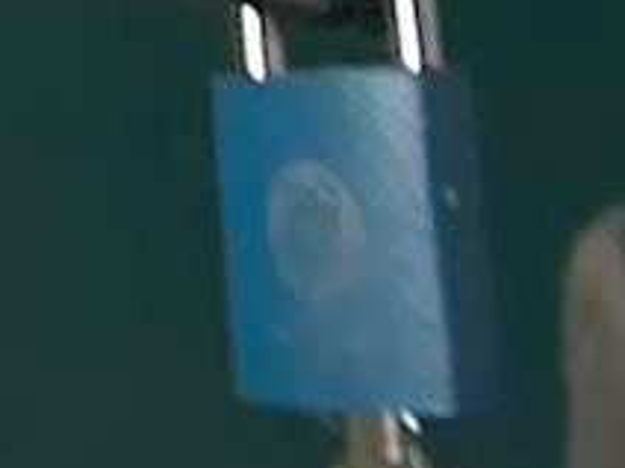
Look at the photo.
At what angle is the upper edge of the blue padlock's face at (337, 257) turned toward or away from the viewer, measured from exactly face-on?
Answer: 9° toward
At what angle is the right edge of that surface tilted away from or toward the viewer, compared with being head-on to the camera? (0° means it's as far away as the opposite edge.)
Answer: 34° toward
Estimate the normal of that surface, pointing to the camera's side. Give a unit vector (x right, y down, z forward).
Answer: x=-0.57, y=0.12, z=-0.81
